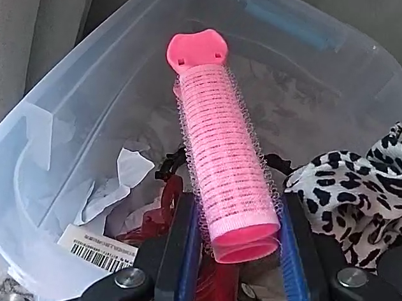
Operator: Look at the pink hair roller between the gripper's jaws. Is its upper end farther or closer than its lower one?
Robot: Farther.
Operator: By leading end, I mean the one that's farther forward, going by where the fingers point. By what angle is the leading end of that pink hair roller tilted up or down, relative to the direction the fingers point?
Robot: Up by 34 deg.
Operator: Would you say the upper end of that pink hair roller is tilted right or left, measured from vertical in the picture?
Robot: Left.
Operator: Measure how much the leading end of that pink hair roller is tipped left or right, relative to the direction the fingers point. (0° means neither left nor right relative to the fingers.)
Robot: Left by 15 deg.
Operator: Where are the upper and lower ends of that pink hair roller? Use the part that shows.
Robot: [193, 30] and [249, 261]
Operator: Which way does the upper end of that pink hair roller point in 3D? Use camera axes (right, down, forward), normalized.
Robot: [-0.17, -0.81, 0.56]
